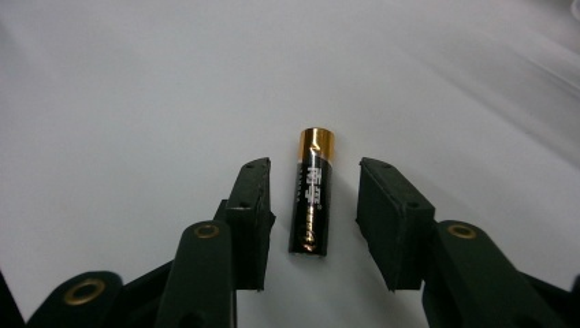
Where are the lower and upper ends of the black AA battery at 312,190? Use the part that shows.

307,254 and 318,128

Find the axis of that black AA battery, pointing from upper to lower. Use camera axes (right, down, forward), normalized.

(-0.11, 0.93, -0.35)

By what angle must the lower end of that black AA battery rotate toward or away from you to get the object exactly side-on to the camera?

Turn it 17 degrees away from me.

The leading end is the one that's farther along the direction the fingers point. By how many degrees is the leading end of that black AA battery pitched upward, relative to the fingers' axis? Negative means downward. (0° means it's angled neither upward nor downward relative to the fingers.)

51

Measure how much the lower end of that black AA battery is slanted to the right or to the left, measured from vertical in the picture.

5 degrees left.

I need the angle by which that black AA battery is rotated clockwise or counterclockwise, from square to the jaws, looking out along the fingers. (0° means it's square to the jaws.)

8 degrees CW.

